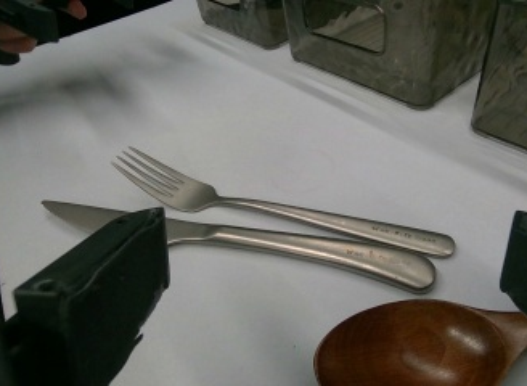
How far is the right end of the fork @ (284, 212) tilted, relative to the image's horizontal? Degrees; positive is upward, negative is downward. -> -12
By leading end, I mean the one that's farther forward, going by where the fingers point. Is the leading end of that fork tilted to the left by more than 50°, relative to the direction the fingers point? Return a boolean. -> True
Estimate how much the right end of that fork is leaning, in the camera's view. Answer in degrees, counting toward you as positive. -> 30
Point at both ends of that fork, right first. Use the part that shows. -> (455, 247) and (108, 176)
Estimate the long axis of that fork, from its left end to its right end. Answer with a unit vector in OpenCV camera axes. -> x=0.87, y=0.16, z=-0.46
